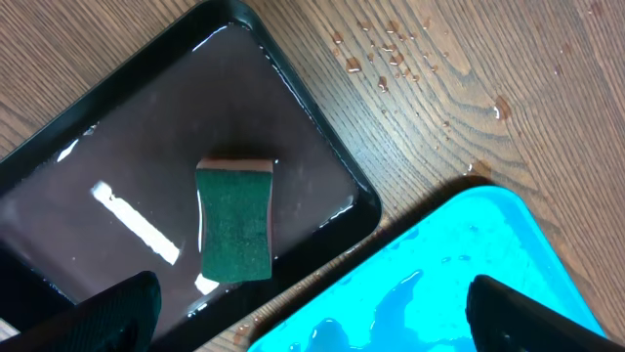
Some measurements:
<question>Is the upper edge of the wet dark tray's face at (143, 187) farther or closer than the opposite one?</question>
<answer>Closer</answer>
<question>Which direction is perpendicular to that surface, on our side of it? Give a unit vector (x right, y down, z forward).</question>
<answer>[0.10, 0.28, -0.95]</answer>
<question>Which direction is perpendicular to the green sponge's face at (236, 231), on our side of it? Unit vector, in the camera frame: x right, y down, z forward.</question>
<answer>[0.12, 0.29, -0.95]</answer>
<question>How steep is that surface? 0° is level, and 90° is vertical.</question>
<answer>2°</answer>
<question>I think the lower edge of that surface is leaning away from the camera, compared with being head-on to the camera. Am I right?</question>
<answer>Yes</answer>
